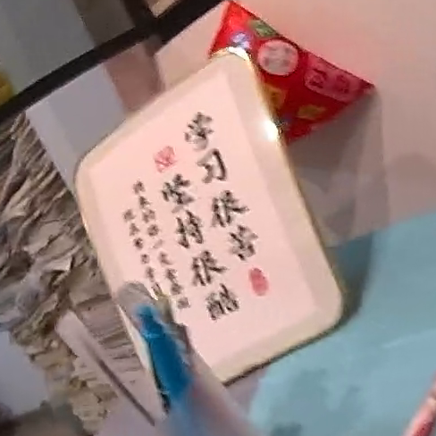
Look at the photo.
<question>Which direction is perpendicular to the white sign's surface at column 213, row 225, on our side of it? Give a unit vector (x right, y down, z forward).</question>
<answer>(-0.47, -0.02, -0.88)</answer>
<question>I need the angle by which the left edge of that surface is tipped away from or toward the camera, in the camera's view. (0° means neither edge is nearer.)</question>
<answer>28 degrees away from the camera</answer>
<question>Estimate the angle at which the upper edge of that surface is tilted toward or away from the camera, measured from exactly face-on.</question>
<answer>0 degrees</answer>
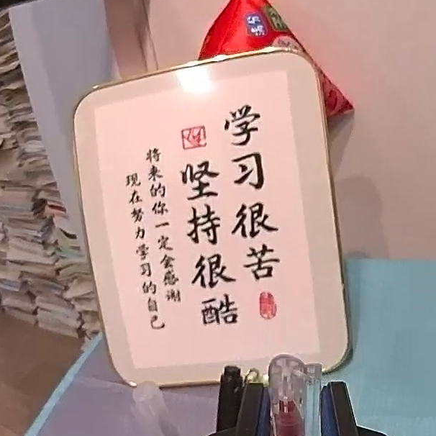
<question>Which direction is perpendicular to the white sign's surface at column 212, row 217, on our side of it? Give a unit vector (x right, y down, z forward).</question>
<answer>(-0.20, 0.05, -0.98)</answer>
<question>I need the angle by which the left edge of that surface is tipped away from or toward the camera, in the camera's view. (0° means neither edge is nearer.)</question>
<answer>12 degrees away from the camera</answer>
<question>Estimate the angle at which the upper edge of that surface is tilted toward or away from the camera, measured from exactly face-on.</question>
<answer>3 degrees toward the camera</answer>
